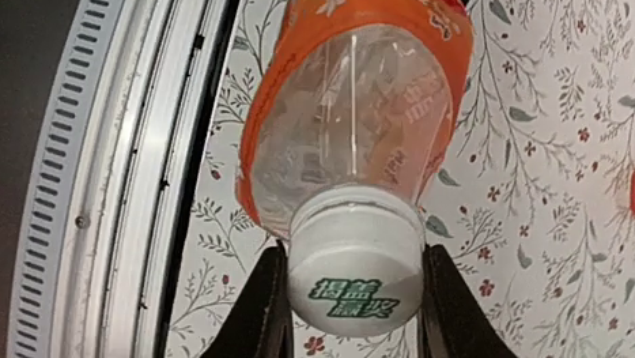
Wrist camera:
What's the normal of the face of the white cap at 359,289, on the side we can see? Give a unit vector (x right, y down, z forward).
x=-0.07, y=0.51, z=-0.86
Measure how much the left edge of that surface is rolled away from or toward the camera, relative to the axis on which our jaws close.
1 degree away from the camera
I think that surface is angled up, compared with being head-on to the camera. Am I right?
No
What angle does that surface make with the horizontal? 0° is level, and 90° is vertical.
33 degrees
